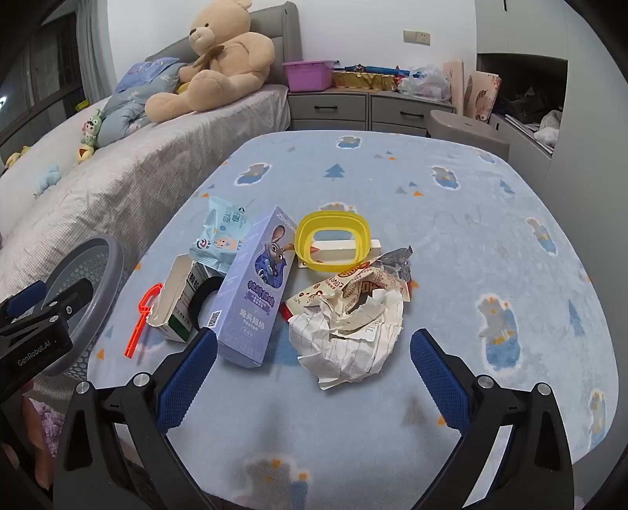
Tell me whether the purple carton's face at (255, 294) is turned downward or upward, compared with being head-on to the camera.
upward
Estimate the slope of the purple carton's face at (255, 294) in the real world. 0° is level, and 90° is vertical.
55°
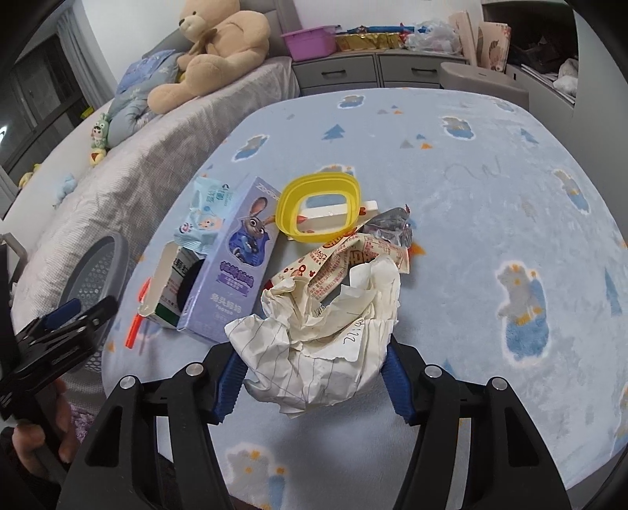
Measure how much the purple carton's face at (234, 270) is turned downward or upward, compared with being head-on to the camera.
upward by 16°
